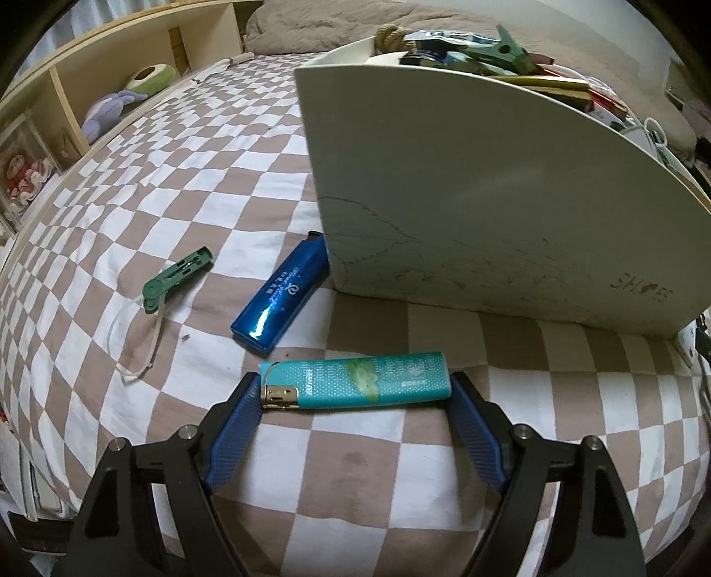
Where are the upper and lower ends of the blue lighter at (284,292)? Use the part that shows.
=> (326,238) and (245,347)
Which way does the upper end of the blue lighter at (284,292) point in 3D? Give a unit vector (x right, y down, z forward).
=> x=0.43, y=-0.72, z=0.55
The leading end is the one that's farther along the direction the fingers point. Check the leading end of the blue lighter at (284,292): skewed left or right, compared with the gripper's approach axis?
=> Right.
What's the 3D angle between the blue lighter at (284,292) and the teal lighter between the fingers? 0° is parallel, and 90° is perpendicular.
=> 62 deg.
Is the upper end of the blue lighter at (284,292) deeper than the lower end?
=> Yes.
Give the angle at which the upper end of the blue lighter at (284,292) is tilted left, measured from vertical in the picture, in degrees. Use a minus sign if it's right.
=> -37
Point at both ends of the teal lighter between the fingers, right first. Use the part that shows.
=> (449,374) and (260,386)
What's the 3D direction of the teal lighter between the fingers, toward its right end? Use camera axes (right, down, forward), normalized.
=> x=1.00, y=-0.07, z=-0.01
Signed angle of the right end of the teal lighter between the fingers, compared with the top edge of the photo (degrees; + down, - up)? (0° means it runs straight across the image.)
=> -3
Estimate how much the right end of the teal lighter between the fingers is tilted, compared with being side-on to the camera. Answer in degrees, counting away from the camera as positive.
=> -2
